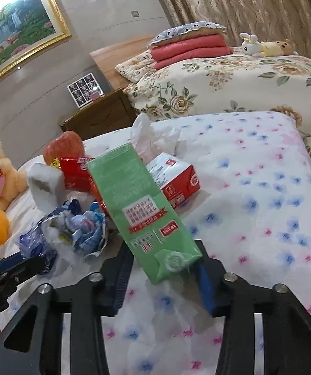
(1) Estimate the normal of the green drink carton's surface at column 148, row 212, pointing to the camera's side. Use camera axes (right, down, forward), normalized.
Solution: [0.04, -0.44, -0.89]
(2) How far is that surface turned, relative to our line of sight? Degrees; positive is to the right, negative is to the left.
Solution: 1
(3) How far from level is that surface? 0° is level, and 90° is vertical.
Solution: 31°.
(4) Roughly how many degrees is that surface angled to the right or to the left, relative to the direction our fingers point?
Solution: To the right by 5°.
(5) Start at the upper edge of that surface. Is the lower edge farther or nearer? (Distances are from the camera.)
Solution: Nearer.
